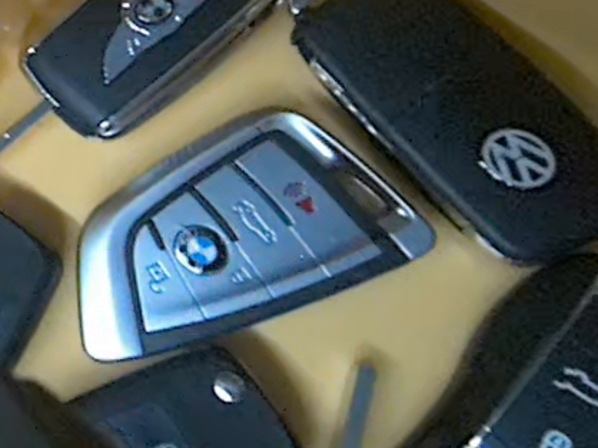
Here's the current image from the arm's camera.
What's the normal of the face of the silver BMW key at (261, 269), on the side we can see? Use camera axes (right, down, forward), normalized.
[0.09, -0.09, -0.99]

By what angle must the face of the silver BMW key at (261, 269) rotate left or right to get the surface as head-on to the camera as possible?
turn it 3 degrees left

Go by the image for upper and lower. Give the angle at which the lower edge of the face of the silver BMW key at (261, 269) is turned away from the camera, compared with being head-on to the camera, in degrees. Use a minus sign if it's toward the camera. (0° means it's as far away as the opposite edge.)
-3

